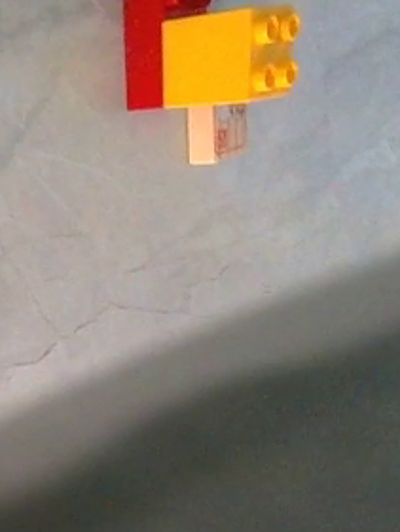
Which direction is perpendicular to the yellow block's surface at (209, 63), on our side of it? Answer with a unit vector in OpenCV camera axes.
(-0.56, 0.23, -0.80)
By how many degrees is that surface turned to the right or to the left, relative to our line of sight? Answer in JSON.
{"direction": "left", "degrees": 33}
